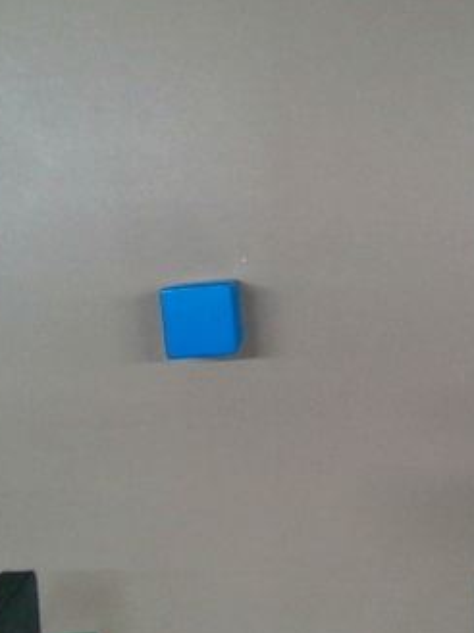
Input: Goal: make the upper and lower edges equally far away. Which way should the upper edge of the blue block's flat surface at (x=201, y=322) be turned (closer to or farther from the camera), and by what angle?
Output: Turn it 6° farther from the camera
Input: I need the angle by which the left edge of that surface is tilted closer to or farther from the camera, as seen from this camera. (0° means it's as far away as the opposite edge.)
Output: 6° farther from the camera
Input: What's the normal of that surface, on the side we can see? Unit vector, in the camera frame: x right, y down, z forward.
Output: x=-0.05, y=0.09, z=-0.99
